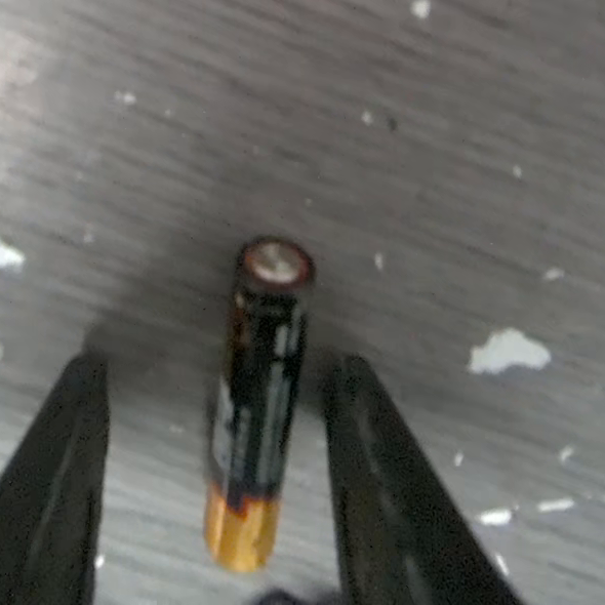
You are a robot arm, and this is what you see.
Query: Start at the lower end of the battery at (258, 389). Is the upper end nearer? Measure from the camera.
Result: Yes.
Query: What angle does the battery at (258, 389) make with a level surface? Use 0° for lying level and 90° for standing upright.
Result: 2°.
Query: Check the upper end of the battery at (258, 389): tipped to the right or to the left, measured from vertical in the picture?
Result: Right.
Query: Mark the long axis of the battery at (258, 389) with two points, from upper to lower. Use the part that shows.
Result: (280, 237) and (232, 570)
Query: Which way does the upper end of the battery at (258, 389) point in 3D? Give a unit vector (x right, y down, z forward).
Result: x=0.16, y=-0.79, z=-0.59
